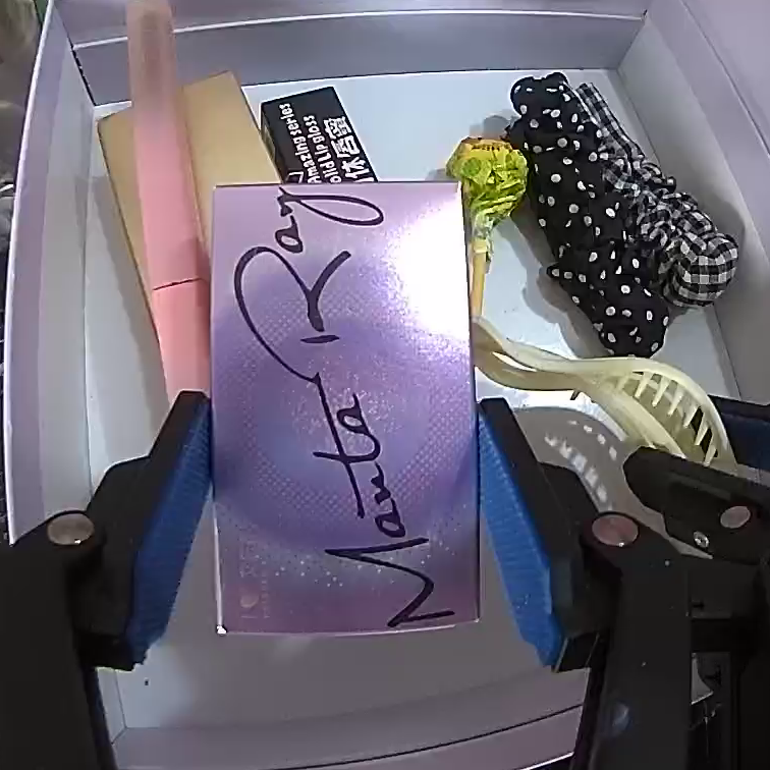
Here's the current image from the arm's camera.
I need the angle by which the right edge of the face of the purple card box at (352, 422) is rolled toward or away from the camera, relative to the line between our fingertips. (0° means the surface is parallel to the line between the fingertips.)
Away by 2 deg
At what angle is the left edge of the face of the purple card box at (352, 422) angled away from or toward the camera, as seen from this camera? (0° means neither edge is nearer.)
Toward by 4 deg
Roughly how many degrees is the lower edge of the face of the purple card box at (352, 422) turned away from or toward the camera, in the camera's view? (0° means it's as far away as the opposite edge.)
Away by 3 deg
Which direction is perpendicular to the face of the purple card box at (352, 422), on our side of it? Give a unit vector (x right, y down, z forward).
(0.12, 0.00, -0.99)
